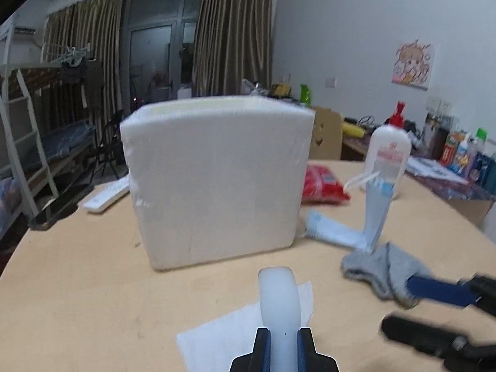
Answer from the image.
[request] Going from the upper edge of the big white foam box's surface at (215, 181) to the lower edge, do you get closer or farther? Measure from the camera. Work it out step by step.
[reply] Normal (right, down, forward): [0.27, 0.40, -0.87]
Result: farther
